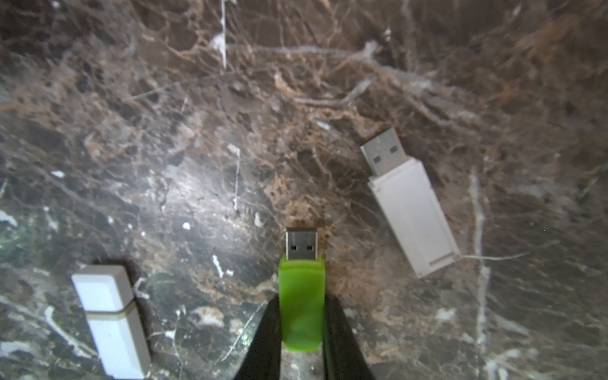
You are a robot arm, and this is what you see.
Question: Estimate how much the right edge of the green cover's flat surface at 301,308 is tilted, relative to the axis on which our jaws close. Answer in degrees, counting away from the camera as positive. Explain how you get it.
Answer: Normal (right, down, forward): [0.01, 0.22, -0.97]
Line between the fingertips: [1.00, 0.01, 0.00]
Result: 1

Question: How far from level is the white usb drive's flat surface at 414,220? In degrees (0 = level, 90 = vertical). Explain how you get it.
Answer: Normal (right, down, forward): [-0.04, 0.29, -0.96]
Up: [-0.02, 0.30, -0.95]
Result: 1 deg

